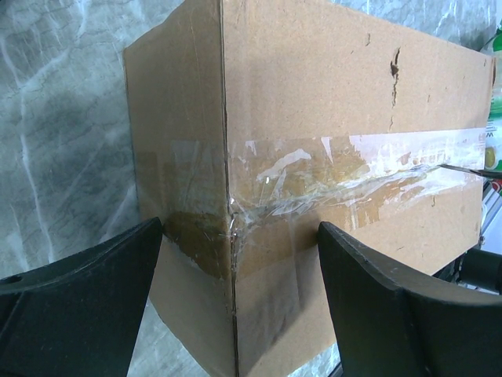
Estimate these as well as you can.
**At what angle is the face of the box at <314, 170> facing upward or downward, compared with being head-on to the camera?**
7° down

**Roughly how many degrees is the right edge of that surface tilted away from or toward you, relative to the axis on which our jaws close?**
38° away

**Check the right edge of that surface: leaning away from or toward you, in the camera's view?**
Away

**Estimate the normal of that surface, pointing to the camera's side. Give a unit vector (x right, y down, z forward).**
(0.61, 0.13, -0.78)

